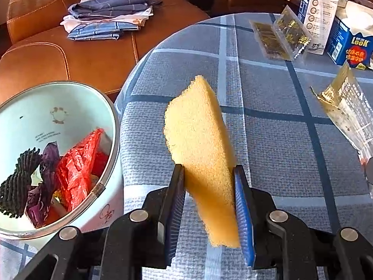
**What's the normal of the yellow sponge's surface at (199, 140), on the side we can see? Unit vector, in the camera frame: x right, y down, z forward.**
x=-0.37, y=-0.10, z=-0.92

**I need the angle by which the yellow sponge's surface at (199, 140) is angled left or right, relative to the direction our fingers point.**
left by 20°

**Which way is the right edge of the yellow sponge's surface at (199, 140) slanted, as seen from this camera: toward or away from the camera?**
toward

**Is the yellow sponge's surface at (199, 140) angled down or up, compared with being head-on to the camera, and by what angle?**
up by 6°

